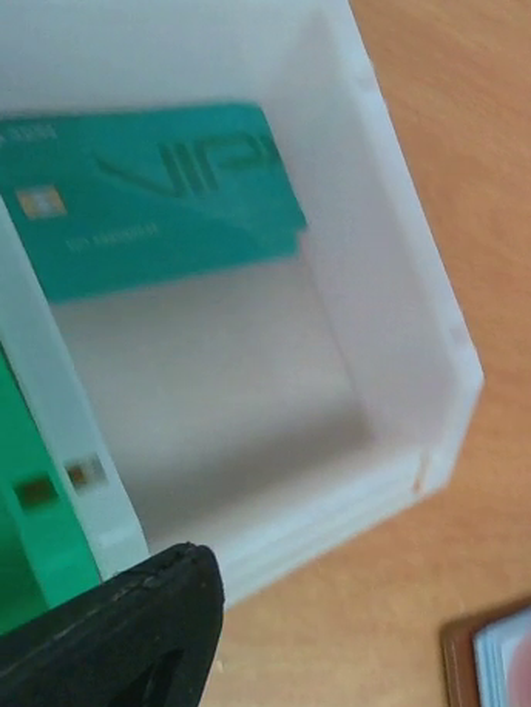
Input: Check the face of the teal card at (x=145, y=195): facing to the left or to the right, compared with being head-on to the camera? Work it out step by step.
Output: Normal (right, down, forward): x=0.30, y=-0.14, z=-0.94
Result: Right
